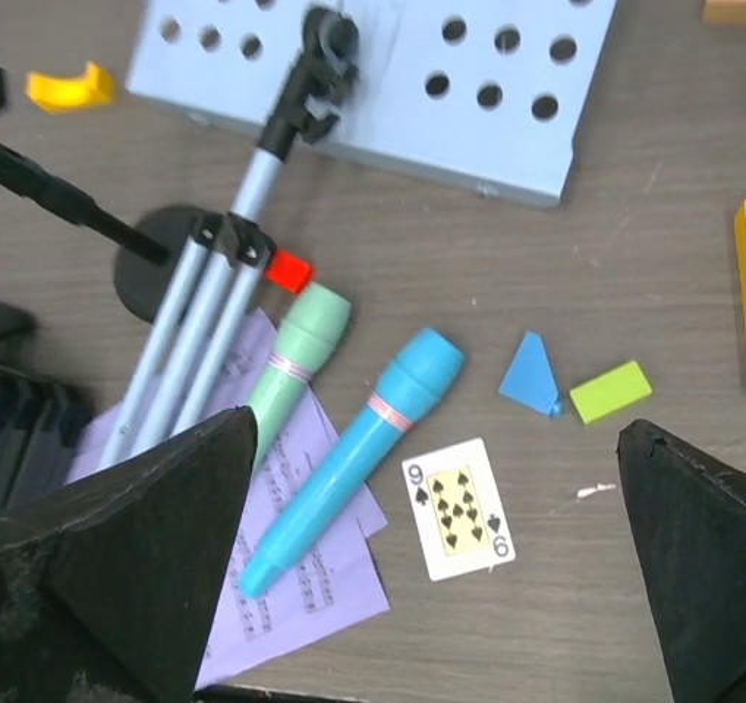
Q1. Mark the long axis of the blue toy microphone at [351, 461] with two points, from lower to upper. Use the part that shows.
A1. [241, 593] and [451, 342]

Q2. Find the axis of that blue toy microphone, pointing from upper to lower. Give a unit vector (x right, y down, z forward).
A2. [-0.63, 0.77, 0.11]

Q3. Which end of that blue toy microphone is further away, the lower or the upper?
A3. the lower end

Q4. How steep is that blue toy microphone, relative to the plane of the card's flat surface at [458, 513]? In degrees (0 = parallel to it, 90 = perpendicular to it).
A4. 5°

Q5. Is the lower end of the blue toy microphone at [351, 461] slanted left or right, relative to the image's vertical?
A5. left

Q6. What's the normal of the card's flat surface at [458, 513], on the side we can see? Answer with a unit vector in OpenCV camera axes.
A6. [-0.31, -0.24, -0.92]

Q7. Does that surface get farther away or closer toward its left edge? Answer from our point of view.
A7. farther away

